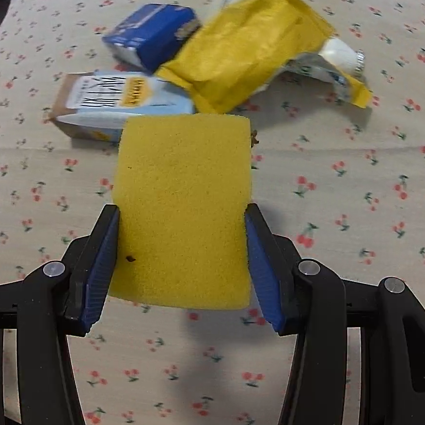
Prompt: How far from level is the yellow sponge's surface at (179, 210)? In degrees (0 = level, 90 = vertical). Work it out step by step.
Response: Normal (right, down, forward): [-0.01, -0.20, -0.98]
Up: [-0.12, -0.16, -0.98]
Result: 7 degrees

